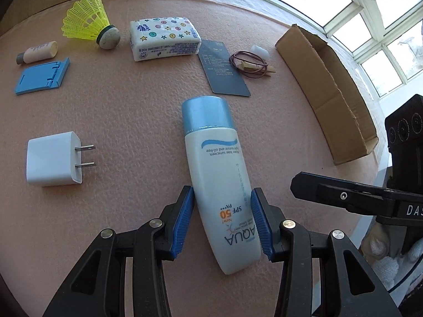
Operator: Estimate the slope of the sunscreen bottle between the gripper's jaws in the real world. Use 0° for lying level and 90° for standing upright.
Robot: 4 degrees
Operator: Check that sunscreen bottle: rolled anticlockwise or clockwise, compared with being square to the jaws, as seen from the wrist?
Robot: anticlockwise
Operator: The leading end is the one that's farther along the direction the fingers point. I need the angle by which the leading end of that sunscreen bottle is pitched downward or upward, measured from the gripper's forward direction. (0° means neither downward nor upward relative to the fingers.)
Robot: up by 63 degrees
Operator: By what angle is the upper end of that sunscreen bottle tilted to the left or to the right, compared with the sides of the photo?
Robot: left by 11 degrees
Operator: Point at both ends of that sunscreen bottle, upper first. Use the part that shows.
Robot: (204, 95) and (239, 272)
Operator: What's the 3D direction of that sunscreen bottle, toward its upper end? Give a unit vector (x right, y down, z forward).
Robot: [-0.18, -0.97, 0.14]
